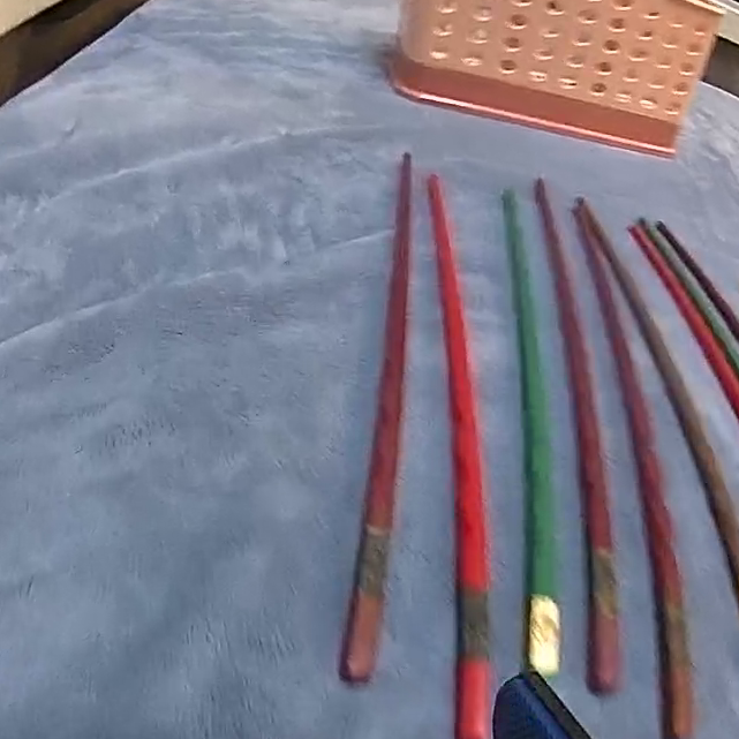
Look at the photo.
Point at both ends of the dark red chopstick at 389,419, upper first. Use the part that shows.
404,153 and 355,684
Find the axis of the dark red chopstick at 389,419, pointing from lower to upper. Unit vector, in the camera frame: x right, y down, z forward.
[0.08, -0.69, 0.72]
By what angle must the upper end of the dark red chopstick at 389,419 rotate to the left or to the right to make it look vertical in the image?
turn it 5° left
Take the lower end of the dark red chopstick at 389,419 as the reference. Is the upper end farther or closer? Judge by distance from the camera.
farther
